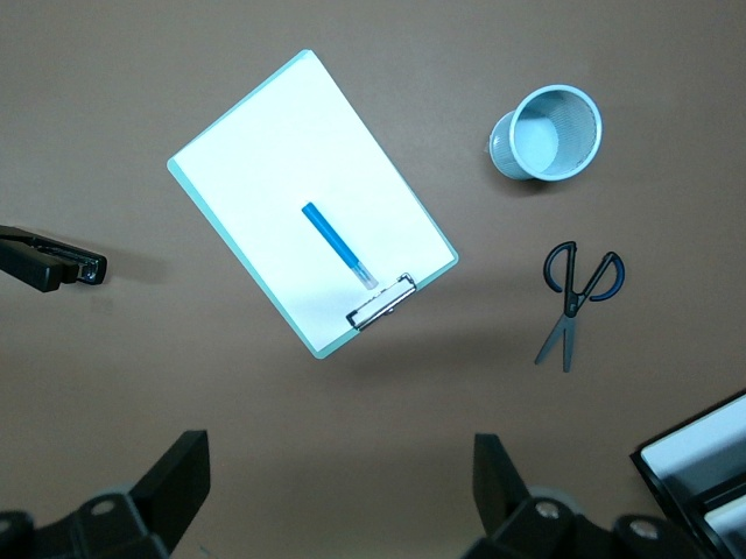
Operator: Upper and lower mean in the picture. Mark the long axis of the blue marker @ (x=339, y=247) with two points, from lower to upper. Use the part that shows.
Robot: (x=373, y=288) and (x=305, y=205)
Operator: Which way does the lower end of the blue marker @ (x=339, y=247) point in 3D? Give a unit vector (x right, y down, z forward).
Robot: x=0.63, y=0.76, z=0.15
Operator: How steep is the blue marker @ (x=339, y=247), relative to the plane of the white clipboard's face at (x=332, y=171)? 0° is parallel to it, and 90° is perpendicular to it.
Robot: 4°.
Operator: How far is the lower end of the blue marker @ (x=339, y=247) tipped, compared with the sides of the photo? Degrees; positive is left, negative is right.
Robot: -40
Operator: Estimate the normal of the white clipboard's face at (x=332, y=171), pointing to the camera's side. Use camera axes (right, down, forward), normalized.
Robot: x=-0.05, y=0.15, z=-0.99
